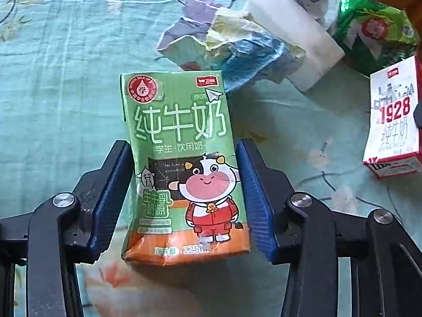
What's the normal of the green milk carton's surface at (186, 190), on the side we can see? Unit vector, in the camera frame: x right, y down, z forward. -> [0.11, -0.26, -0.96]
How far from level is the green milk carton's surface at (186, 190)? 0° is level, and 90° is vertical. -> 15°
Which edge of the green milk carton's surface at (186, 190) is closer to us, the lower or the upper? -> lower
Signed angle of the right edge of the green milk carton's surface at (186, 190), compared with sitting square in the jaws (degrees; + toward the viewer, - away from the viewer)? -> 0
